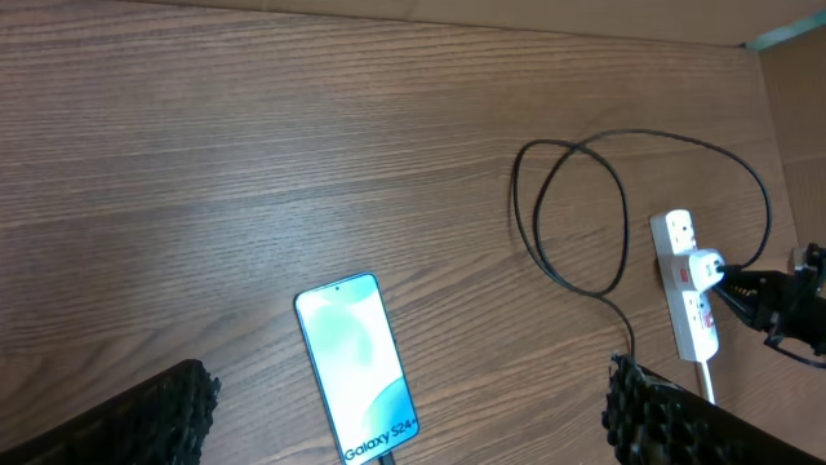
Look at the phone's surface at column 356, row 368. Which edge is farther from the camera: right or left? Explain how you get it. Normal (right, down, forward): [0.42, -0.10, -0.90]
Result: Right.
